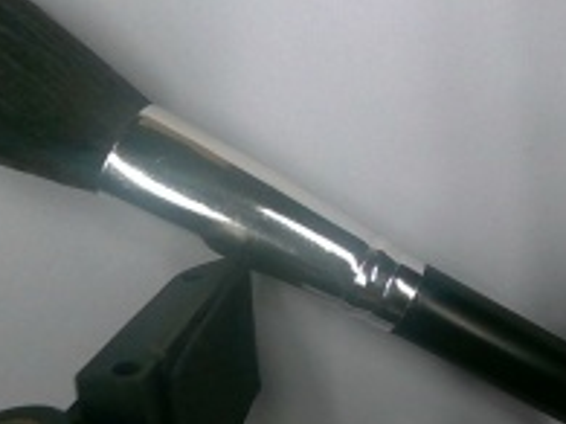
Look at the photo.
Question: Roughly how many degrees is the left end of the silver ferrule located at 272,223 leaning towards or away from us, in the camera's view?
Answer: 7 degrees away

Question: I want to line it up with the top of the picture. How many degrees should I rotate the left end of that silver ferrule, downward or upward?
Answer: turn it 29 degrees down

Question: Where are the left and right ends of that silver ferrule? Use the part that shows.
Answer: 118,137 and 410,301

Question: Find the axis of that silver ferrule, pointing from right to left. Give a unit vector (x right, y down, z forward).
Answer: (-0.86, -0.49, 0.11)

